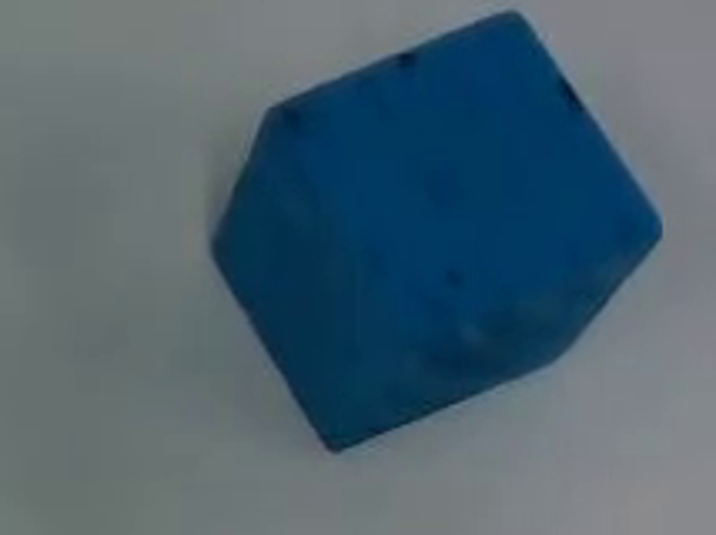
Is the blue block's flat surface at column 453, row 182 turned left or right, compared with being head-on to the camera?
Right

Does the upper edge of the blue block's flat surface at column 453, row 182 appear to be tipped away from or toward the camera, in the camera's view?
Away

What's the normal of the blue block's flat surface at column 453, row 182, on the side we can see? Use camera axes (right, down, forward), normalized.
(0.24, -0.48, -0.85)

